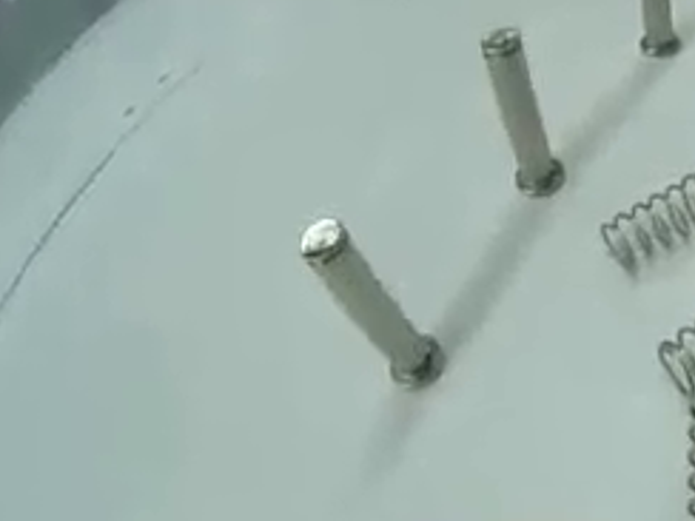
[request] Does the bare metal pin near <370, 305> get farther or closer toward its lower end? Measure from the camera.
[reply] Farther
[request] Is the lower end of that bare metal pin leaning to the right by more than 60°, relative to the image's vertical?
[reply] Nope
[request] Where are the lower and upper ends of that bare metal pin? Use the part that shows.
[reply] <432, 381> and <311, 226>
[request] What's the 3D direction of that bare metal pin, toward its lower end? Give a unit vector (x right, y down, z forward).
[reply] x=0.47, y=0.61, z=0.64
